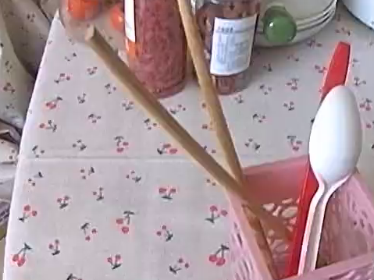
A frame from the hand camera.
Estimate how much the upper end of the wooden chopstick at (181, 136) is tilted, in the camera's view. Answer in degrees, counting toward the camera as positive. 40
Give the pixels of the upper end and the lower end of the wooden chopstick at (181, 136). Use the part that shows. (84, 31) and (285, 235)
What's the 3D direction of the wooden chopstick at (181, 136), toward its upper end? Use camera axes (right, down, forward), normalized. x=-0.57, y=-0.55, z=-0.60
